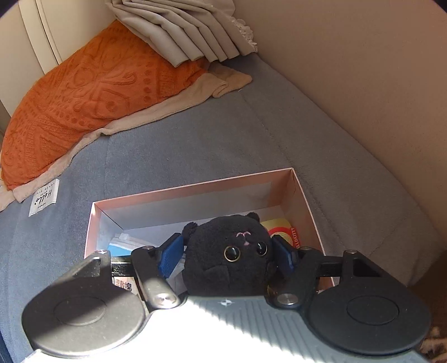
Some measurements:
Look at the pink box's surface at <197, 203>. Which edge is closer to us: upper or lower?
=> upper
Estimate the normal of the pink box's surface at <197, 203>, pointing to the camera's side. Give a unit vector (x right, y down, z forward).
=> (0.15, 0.77, -0.62)
